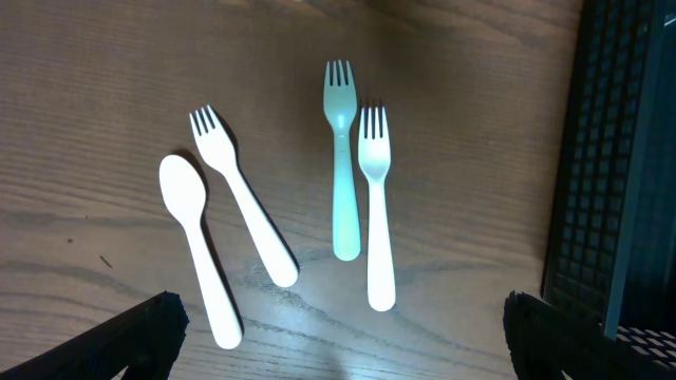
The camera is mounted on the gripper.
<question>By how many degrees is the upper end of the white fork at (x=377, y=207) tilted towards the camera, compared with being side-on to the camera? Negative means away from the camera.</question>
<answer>6</answer>
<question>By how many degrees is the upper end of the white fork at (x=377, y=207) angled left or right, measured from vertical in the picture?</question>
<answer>3 degrees left</answer>
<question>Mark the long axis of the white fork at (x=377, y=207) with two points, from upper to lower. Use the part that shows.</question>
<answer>(x=372, y=107) and (x=382, y=310)</answer>
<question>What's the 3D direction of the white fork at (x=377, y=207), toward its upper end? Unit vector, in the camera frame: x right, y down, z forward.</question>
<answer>(-0.06, -1.00, -0.04)</answer>
